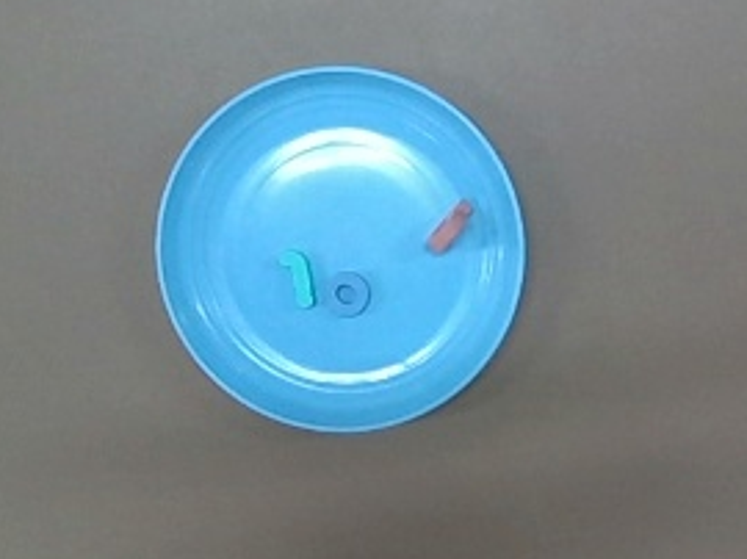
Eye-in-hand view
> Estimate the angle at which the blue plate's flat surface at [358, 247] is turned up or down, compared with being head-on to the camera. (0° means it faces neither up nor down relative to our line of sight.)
4 degrees down
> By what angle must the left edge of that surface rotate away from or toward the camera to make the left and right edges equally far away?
turn it 4 degrees toward the camera
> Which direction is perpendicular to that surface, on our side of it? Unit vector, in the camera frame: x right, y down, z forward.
[-0.06, 0.10, -0.99]
